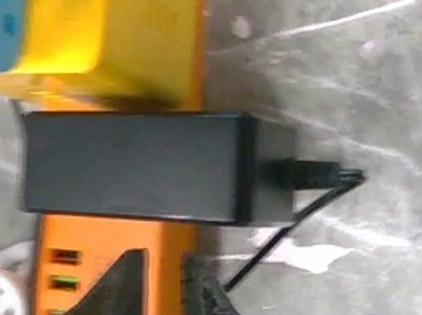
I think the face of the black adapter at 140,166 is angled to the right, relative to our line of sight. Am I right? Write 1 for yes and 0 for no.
0
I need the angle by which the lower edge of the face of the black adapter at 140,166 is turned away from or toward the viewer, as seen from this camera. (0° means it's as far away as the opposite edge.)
1° toward
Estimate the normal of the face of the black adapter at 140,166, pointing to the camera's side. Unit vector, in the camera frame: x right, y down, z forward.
[-0.34, -0.03, -0.94]
